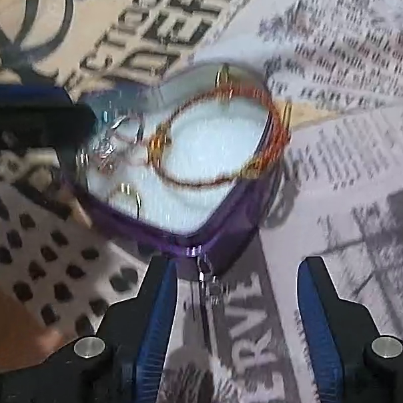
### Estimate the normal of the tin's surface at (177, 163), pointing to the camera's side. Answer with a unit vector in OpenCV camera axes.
x=-0.16, y=-0.66, z=-0.73

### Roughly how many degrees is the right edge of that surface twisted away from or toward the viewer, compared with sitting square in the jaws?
6° toward

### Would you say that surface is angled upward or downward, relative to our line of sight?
Up

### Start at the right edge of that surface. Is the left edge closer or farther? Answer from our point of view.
Farther

